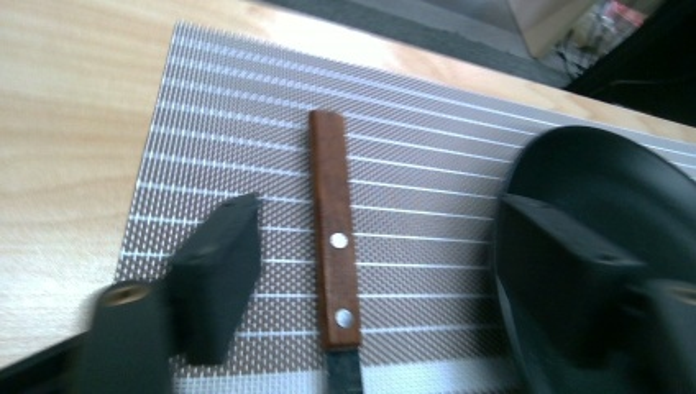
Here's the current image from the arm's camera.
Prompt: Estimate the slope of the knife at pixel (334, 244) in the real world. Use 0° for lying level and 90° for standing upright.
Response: 2 deg

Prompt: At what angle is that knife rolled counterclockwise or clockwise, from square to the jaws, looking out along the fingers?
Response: 7 deg CCW

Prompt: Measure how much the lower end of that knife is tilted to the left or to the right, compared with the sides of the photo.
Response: 4 deg right

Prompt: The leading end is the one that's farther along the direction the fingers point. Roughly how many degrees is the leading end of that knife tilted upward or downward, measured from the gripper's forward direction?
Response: 47 deg up

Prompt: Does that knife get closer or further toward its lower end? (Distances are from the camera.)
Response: closer

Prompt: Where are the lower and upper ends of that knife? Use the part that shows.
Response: (345, 392) and (323, 110)

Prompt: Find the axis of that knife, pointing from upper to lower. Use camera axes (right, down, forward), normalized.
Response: x=0.09, y=0.90, z=-0.42

